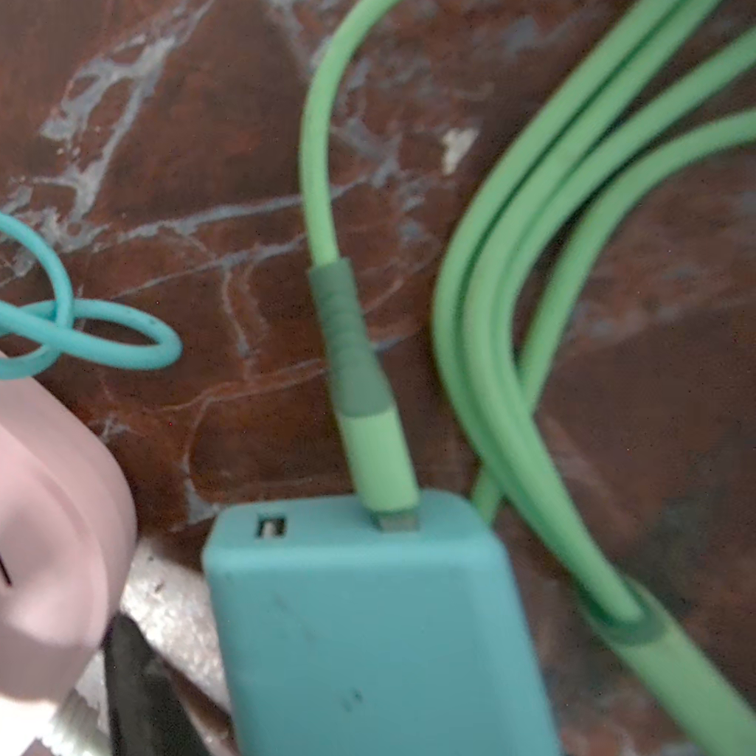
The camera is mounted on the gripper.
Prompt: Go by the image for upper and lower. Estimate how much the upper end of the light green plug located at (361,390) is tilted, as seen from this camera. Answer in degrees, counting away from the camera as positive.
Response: 4

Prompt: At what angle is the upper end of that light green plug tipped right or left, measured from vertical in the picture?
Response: left by 15°

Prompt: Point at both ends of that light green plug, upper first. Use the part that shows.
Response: (327,263) and (399,530)

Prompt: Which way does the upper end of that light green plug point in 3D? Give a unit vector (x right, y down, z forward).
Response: (-0.23, -0.97, 0.08)

